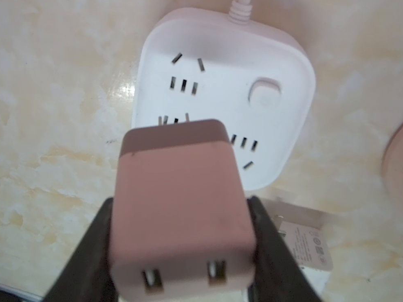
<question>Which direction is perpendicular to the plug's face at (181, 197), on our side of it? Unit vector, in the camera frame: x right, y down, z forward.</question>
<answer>x=-0.04, y=-0.65, z=-0.76</answer>
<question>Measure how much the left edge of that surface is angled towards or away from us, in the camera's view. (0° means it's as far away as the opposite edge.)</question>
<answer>away by 6°</answer>
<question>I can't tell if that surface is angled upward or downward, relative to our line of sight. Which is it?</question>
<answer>up</answer>
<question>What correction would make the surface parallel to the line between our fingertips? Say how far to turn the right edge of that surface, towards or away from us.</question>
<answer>turn it away from us by 5°</answer>
